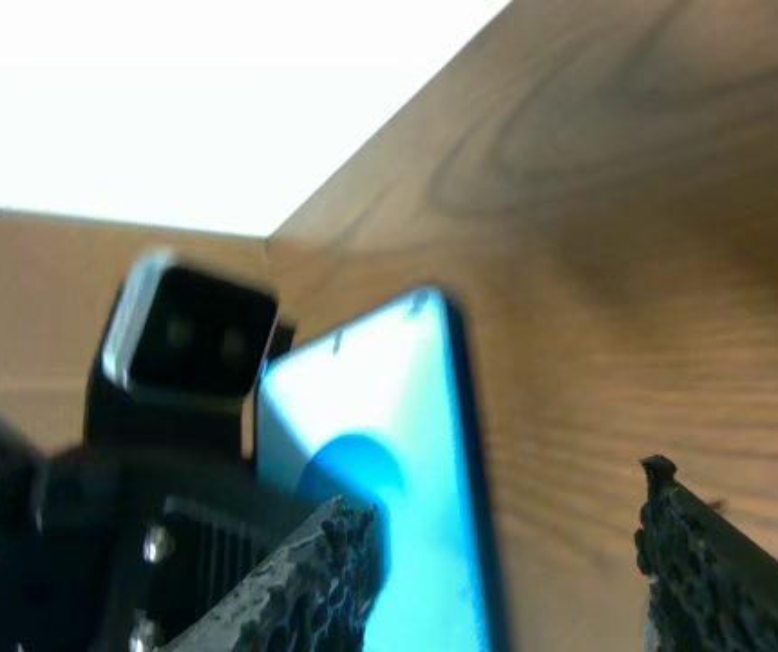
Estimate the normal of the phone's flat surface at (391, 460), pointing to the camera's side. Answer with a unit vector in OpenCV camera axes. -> x=-0.73, y=-0.16, z=-0.67
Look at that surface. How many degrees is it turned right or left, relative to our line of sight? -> 46° left
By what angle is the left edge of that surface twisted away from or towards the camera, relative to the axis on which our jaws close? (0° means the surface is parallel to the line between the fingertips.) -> 38° away
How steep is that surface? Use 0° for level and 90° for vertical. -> 19°
